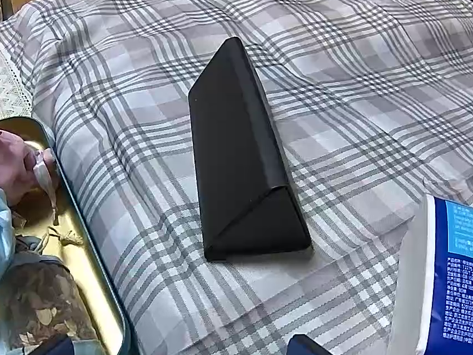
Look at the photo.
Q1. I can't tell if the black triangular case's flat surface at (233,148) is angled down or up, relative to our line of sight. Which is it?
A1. up

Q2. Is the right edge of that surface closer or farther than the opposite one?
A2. closer

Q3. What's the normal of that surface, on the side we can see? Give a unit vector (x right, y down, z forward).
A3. (-0.81, -0.31, -0.49)

